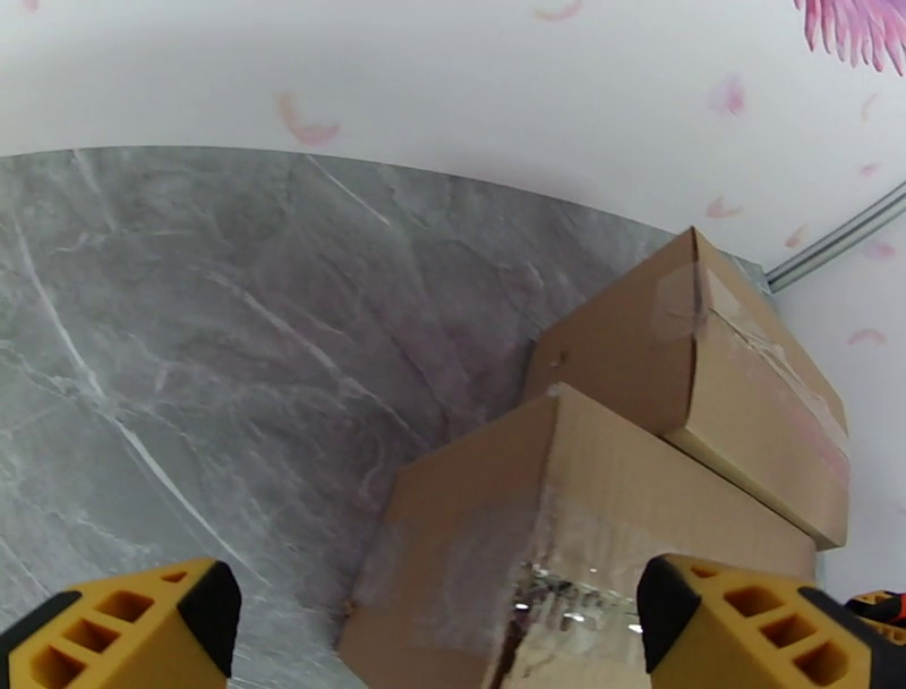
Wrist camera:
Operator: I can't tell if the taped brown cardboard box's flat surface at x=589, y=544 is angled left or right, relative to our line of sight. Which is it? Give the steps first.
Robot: Normal (right, down, forward): x=0.43, y=-0.37, z=-0.82
Result: right
